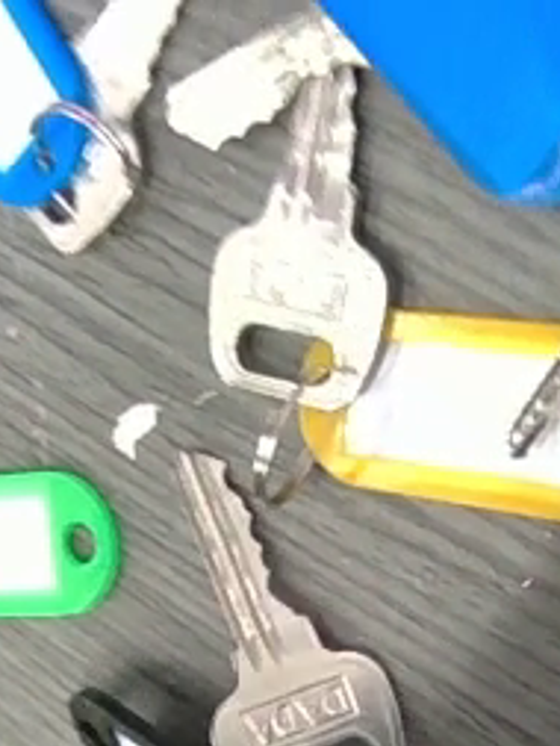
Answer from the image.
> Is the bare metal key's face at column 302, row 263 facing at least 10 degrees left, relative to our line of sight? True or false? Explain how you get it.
Normal (right, down, forward): (-0.50, 0.01, -0.87)
Result: true
